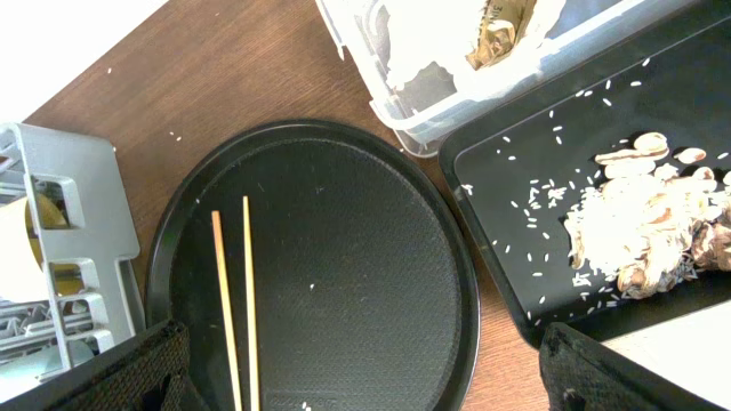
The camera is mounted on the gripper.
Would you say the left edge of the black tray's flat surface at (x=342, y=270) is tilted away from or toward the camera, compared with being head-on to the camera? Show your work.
Normal (right, down, forward): x=-0.31, y=-0.07, z=-0.95
Result: Away

